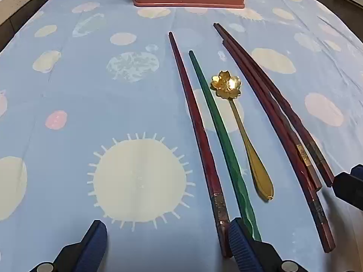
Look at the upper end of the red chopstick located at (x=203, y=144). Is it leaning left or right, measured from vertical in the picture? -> Left
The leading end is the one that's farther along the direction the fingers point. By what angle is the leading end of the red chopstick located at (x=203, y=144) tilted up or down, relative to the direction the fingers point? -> Up by 45 degrees
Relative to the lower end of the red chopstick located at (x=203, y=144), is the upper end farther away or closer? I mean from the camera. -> Farther away
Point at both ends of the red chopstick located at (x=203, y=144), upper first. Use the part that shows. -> (x=169, y=32) and (x=229, y=257)
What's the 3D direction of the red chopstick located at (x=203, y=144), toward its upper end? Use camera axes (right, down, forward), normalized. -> x=-0.17, y=-0.80, z=0.57
